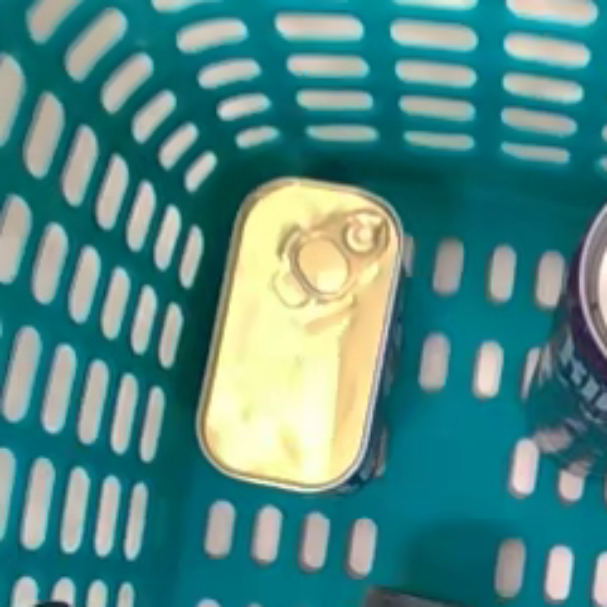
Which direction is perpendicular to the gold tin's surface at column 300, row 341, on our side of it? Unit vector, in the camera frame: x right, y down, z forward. (-0.17, -0.30, -0.94)
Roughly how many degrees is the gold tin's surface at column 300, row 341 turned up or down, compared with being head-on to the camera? up by 16 deg
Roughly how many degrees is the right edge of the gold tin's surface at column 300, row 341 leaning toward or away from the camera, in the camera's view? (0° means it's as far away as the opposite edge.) toward the camera by 10 deg
